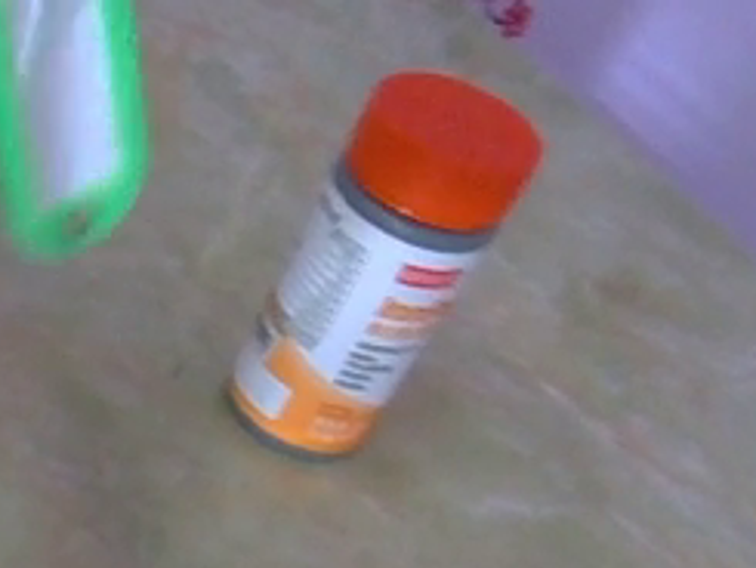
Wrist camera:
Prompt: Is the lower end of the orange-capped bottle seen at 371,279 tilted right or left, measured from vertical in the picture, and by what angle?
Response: Left by 29°

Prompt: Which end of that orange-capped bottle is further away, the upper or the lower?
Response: The lower end

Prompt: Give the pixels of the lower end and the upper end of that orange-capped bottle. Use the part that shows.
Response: 277,446 and 479,87

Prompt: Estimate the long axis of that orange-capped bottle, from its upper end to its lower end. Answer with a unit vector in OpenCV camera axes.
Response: (-0.42, 0.80, 0.42)

